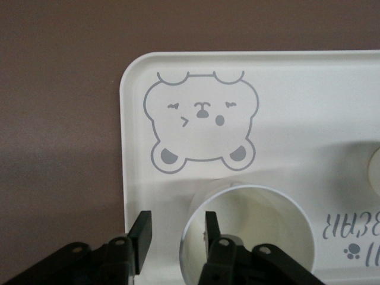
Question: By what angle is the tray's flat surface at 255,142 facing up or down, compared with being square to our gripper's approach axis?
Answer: Up by 4°.

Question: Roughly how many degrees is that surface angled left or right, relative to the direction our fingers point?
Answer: Right by 4°.

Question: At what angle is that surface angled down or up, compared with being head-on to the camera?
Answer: 0°.

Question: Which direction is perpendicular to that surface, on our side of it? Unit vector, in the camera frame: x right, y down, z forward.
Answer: (0.05, 0.00, -1.00)

